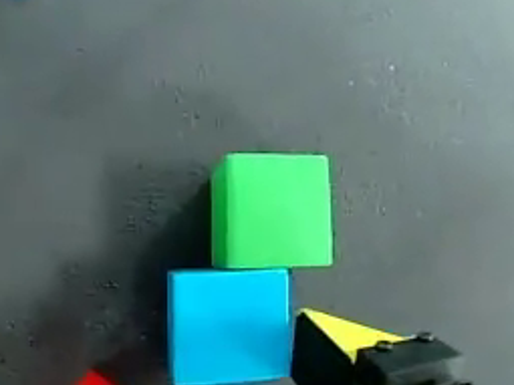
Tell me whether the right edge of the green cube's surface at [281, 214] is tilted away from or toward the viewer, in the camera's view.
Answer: away from the viewer
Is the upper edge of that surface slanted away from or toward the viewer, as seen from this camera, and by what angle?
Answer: 7 degrees away from the viewer
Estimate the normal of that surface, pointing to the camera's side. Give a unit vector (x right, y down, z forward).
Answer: x=0.27, y=-0.17, z=-0.95
